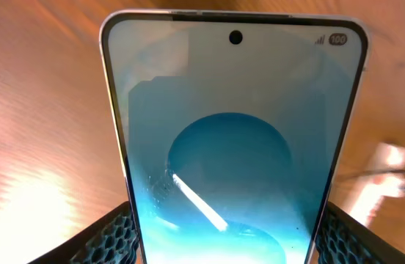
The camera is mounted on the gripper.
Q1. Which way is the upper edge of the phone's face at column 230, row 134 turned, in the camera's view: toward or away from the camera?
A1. Toward.

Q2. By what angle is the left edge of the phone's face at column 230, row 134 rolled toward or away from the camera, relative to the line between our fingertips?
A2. 1 deg toward.

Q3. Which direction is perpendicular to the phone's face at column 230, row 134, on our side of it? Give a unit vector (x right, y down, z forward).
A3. [-0.07, 0.41, -0.91]

